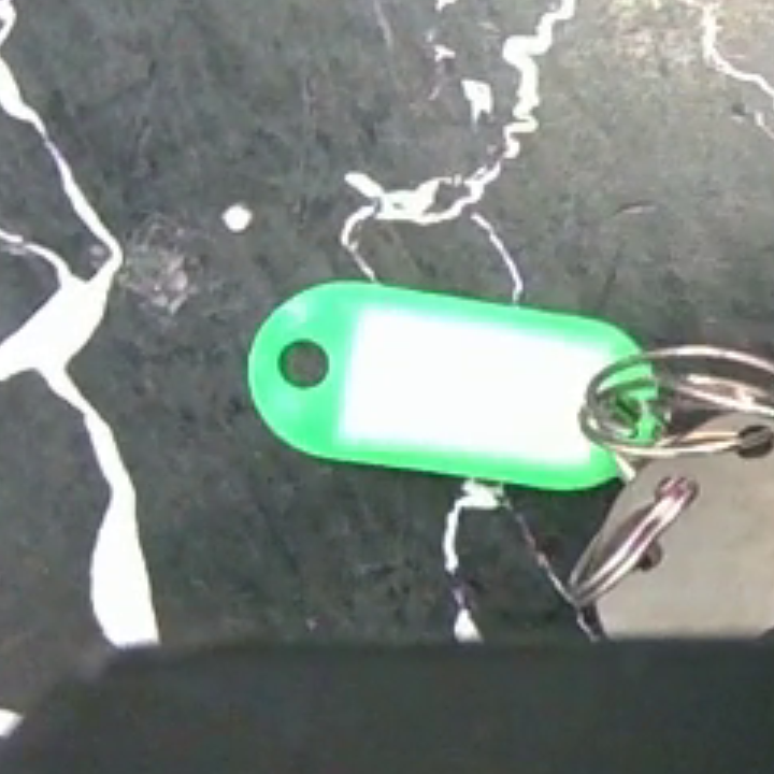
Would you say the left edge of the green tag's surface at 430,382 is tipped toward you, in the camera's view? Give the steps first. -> Normal (right, down, forward): x=-0.21, y=0.05, z=-0.98
Result: no
